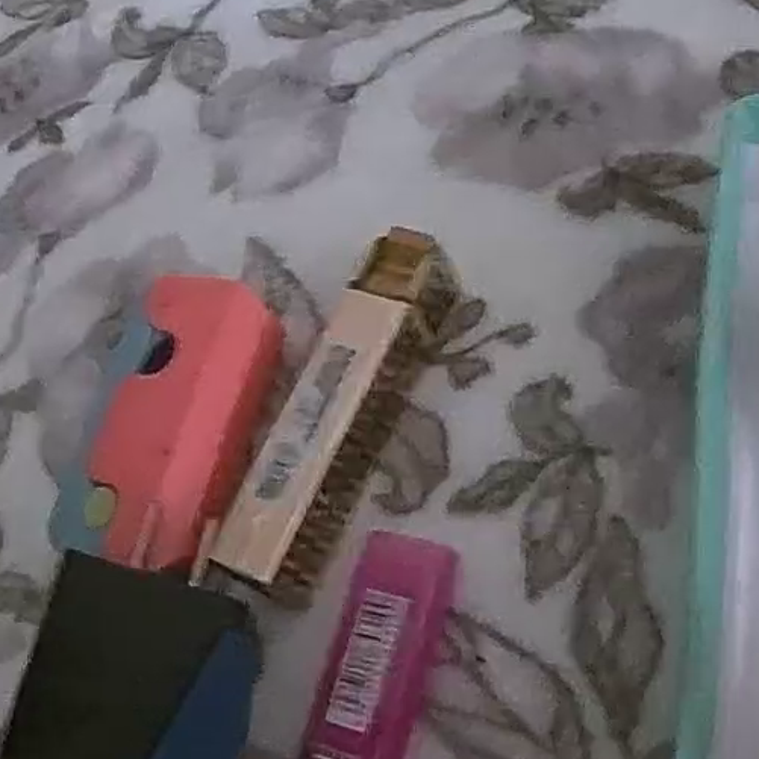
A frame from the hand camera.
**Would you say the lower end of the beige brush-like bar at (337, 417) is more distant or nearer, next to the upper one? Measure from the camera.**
nearer

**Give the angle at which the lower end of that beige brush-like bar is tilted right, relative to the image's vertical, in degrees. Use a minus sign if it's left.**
-26

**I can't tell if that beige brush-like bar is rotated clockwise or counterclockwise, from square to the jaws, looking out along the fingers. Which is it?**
clockwise

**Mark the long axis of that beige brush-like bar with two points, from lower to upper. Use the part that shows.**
(249, 599) and (428, 236)

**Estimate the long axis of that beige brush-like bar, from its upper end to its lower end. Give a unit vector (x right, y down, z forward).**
[-0.42, 0.85, -0.31]

